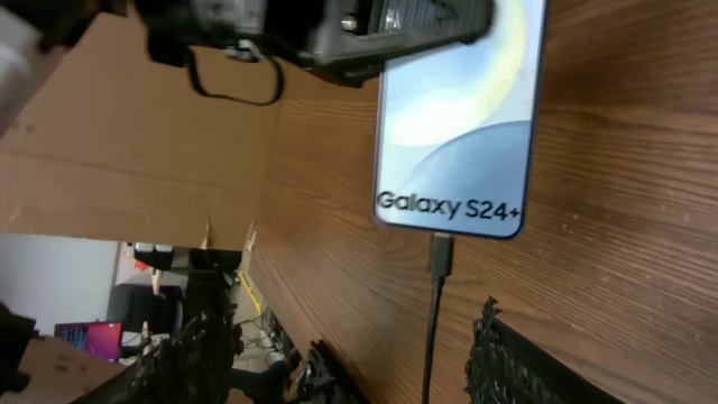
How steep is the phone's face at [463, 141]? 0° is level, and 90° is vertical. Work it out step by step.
Normal (right, down, forward): x=-0.33, y=0.10, z=-0.94
Up: x=-0.83, y=-0.12, z=-0.54
Result: 39 degrees

